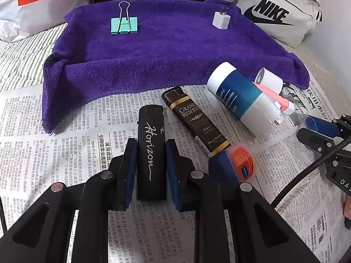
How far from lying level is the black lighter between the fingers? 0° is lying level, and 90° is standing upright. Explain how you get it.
Ends: lower column 152, row 200; upper column 150, row 104
Axis, upper to lower (right, down, forward): (0.10, 0.92, -0.38)
Up: (0.16, -0.49, -0.86)
Result: 7 degrees
